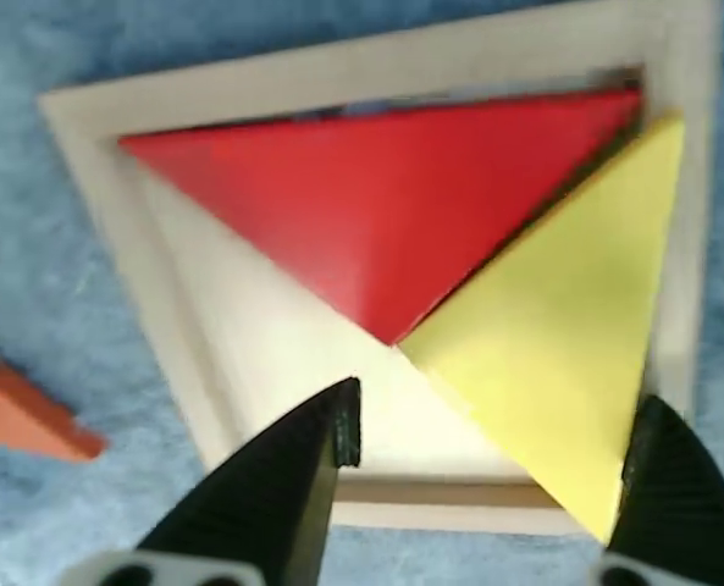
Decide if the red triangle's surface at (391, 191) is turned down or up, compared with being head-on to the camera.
down
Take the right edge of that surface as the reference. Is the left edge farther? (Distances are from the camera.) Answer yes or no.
yes
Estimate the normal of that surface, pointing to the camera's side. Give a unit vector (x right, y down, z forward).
x=-0.24, y=0.47, z=-0.85
